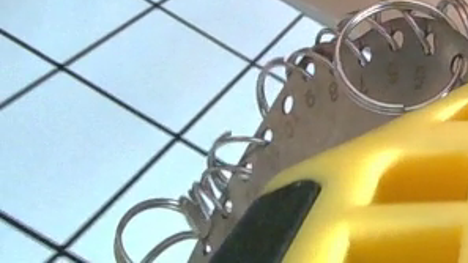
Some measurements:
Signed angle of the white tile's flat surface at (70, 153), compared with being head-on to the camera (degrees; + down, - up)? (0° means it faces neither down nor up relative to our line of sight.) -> -38
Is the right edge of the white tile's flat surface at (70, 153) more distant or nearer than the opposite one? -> More distant
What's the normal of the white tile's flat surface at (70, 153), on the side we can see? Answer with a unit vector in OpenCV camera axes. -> x=0.26, y=-0.62, z=-0.74
